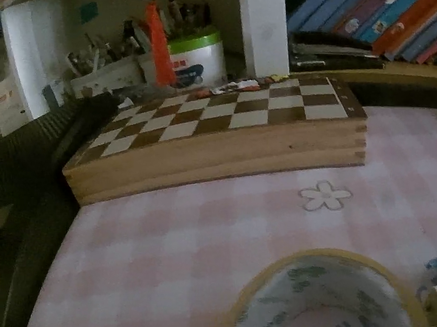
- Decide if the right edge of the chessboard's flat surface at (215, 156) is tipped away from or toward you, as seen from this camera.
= Toward.
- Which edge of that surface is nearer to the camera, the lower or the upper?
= Upper.
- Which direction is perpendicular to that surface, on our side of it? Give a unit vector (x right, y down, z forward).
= [-0.15, 0.43, -0.89]
